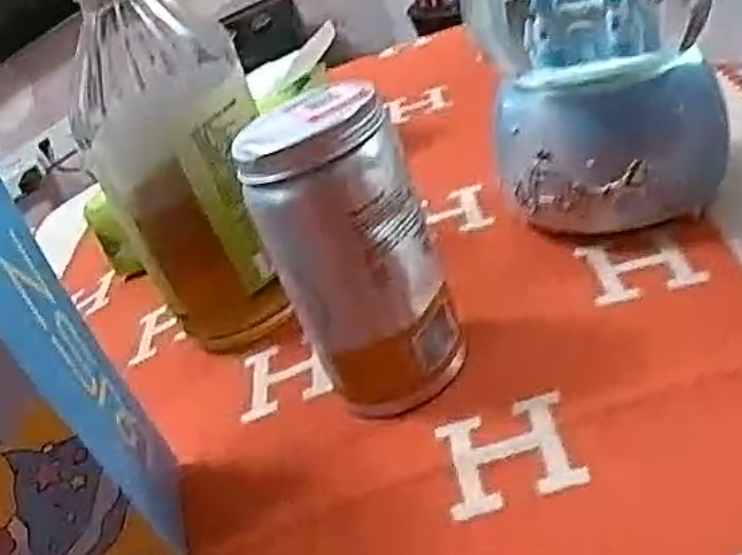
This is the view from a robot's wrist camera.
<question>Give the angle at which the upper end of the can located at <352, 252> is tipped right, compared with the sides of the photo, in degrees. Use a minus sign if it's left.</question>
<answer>-24</answer>
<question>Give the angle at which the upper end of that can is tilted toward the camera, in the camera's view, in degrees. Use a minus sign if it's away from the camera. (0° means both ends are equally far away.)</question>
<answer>24</answer>
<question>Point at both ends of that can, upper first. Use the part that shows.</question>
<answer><288, 101> and <422, 402></answer>
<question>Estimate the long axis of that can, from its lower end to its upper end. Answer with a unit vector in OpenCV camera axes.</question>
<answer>[-0.39, -0.82, -0.43]</answer>
